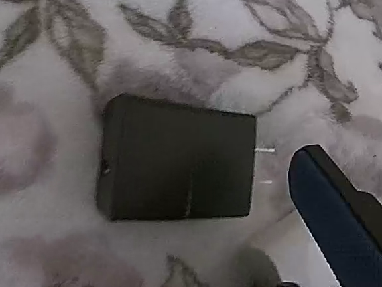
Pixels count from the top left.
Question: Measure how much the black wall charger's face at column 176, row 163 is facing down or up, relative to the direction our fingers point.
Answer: 31 deg up

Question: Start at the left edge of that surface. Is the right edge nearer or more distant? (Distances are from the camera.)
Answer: more distant

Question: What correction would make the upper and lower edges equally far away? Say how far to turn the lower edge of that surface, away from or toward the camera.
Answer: turn it 3 deg toward the camera

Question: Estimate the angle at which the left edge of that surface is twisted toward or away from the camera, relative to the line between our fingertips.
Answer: 14 deg toward

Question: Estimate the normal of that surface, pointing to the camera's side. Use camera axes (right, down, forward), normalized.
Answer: x=0.42, y=0.00, z=-0.91

